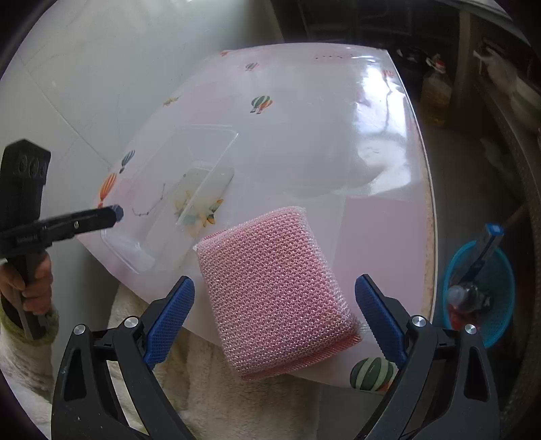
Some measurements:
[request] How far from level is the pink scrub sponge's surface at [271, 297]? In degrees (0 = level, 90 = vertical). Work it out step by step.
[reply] Normal (right, down, forward): x=-0.21, y=-0.42, z=-0.88
Up: x=-0.31, y=-0.44, z=-0.84
Result: 6°
